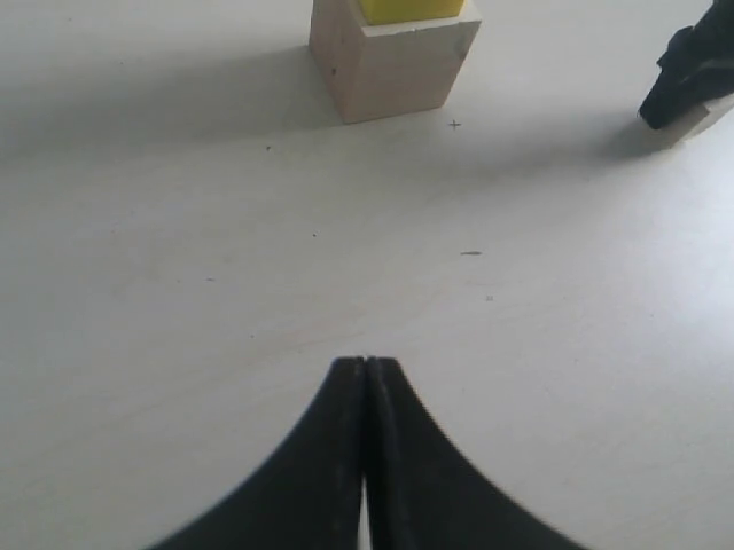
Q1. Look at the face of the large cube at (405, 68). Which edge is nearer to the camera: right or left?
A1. Left.

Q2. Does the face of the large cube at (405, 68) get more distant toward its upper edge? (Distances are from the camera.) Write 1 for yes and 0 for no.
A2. 0

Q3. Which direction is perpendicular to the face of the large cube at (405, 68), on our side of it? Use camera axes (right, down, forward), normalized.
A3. x=0.35, y=0.87, z=-0.34

